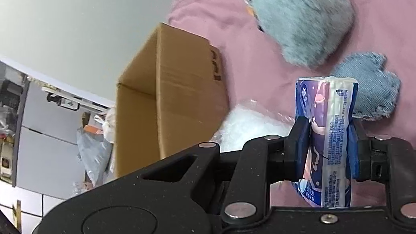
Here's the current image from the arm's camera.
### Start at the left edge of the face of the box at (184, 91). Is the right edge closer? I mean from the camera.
no

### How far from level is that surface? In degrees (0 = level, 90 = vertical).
85°

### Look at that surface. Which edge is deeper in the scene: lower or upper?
upper

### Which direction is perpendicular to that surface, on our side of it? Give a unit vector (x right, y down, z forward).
x=0.50, y=-0.46, z=-0.74

